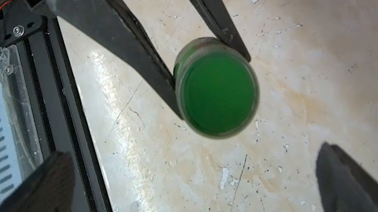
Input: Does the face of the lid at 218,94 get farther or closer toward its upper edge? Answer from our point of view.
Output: closer
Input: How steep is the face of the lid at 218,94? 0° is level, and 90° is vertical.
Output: 19°
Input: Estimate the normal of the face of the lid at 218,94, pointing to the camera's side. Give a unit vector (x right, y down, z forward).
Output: x=0.04, y=0.28, z=-0.96
